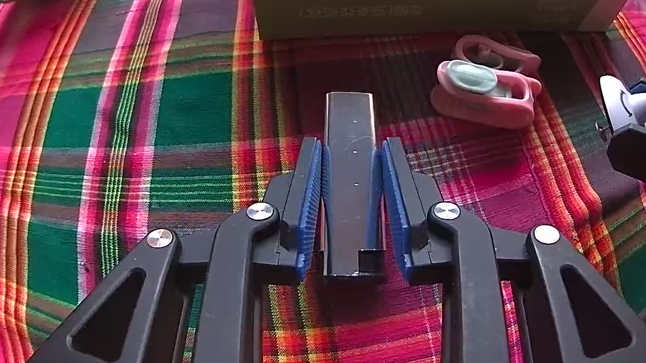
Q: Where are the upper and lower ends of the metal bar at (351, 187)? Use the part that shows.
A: (350, 91) and (353, 281)
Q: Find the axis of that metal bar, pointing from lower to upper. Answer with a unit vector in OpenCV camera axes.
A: (0.02, -0.96, 0.30)
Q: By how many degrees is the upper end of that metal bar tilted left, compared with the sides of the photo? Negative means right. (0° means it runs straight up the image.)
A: 1
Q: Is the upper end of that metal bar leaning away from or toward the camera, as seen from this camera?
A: away from the camera
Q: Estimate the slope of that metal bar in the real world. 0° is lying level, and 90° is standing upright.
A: 1°
